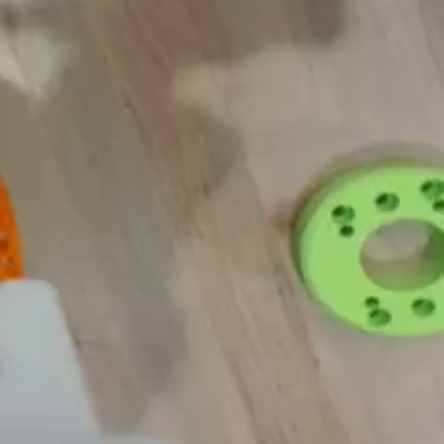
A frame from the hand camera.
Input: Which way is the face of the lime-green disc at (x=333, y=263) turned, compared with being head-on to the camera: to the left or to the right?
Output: right
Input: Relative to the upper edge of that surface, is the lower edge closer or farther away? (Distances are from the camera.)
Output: farther away
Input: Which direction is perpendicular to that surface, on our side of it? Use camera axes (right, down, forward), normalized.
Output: [0.16, 0.27, -0.95]
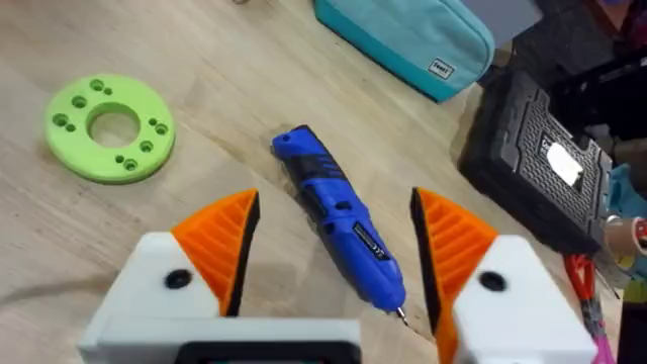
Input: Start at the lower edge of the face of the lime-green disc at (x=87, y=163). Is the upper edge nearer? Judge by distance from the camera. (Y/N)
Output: N
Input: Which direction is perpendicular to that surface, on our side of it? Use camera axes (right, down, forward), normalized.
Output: [0.44, -0.20, -0.87]
